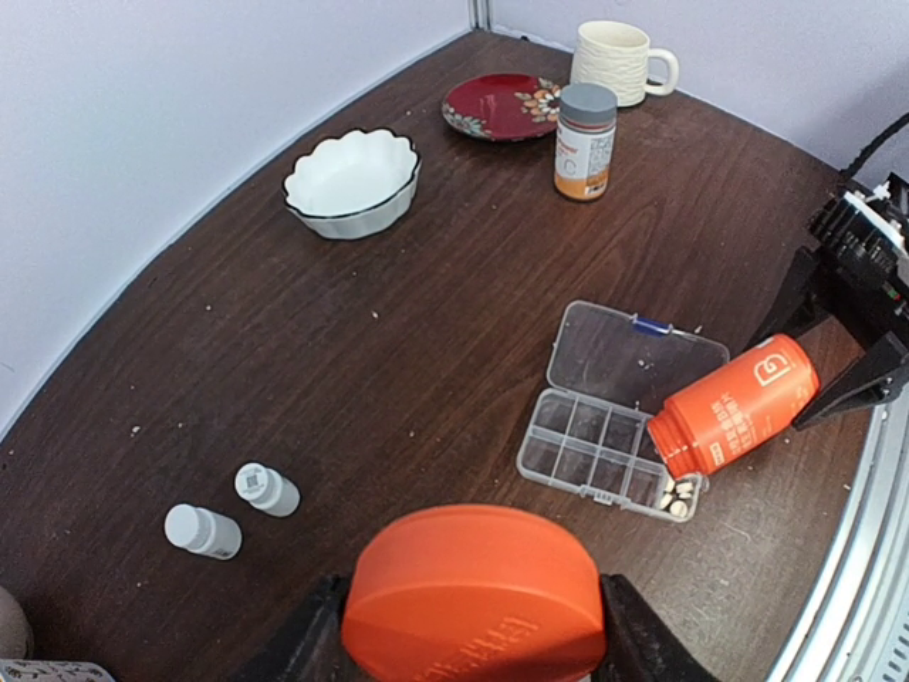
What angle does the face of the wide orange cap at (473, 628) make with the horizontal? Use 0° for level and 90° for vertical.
48 degrees

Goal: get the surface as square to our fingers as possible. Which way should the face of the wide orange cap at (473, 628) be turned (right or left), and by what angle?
Turn it right by 2 degrees

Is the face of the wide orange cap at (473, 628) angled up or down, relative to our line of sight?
Down

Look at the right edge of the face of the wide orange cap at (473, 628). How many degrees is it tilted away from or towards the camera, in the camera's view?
Towards the camera by 4 degrees

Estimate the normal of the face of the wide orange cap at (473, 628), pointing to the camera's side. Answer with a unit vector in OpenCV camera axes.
[-0.08, 0.30, -0.95]

